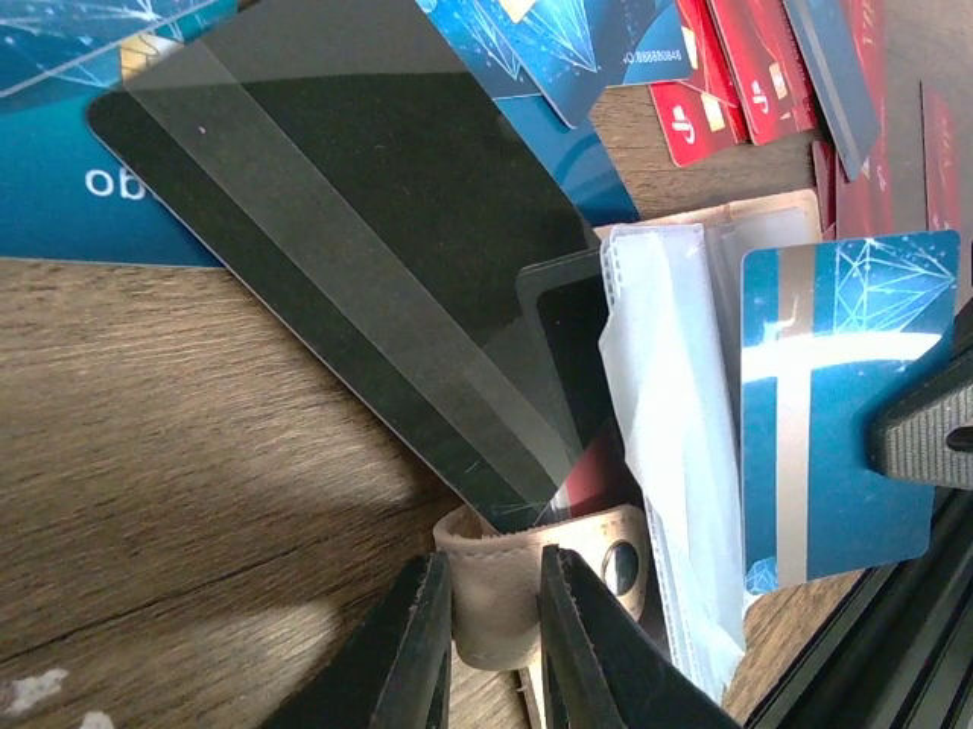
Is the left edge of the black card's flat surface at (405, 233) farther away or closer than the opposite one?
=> Closer.
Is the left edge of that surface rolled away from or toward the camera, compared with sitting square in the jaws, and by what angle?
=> Toward the camera by 34 degrees.
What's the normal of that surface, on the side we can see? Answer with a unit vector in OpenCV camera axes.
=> x=0.55, y=-0.07, z=-0.83
